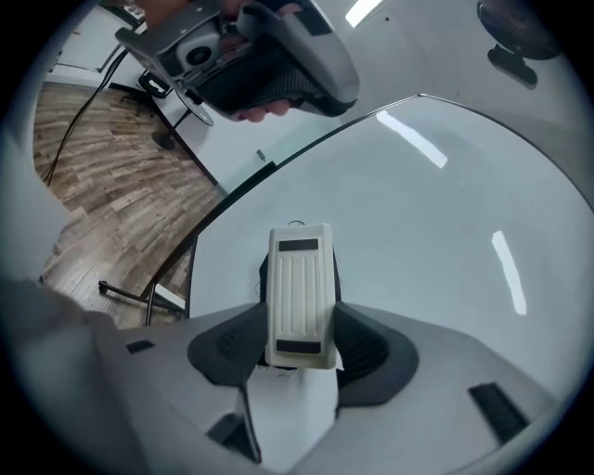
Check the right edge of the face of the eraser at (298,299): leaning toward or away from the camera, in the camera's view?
toward

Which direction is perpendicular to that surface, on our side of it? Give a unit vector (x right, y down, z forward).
x=-0.21, y=-0.42, z=-0.88

